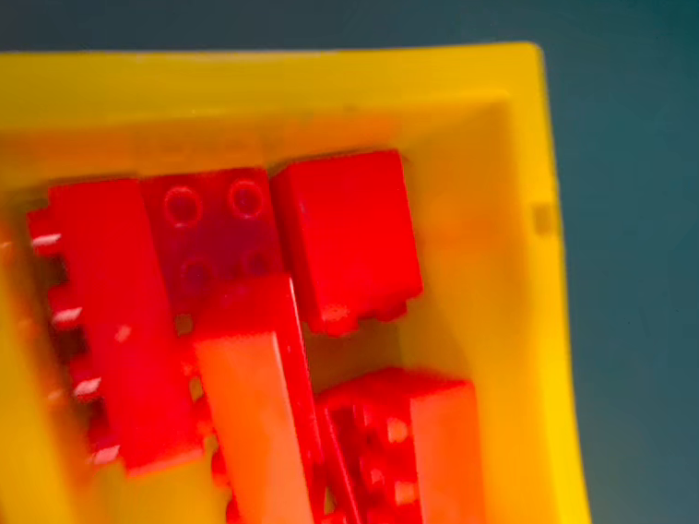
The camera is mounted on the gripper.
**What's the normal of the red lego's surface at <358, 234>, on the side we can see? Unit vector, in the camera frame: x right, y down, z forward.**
x=0.35, y=0.00, z=-0.94

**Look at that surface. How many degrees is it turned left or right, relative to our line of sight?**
21° right

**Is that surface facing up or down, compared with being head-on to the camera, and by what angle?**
2° up

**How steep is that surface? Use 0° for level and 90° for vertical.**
1°

